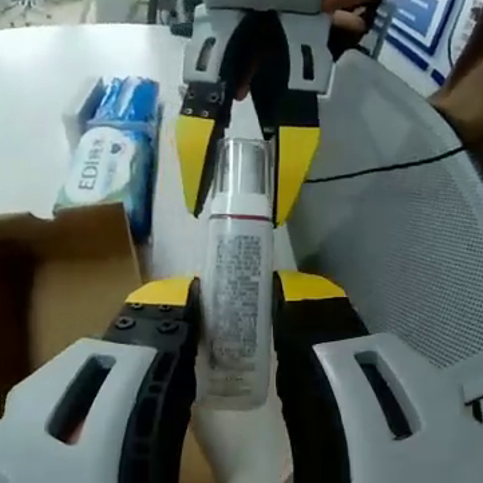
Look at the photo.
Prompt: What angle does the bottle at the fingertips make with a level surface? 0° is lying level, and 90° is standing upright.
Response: 12 degrees

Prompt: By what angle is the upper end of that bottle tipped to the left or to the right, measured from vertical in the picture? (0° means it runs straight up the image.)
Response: 2 degrees to the right

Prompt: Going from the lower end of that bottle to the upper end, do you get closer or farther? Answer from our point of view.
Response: farther

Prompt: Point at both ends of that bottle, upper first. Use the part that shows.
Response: column 242, row 139 and column 232, row 409

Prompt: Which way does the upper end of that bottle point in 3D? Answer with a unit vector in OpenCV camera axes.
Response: (0.02, -0.95, 0.31)

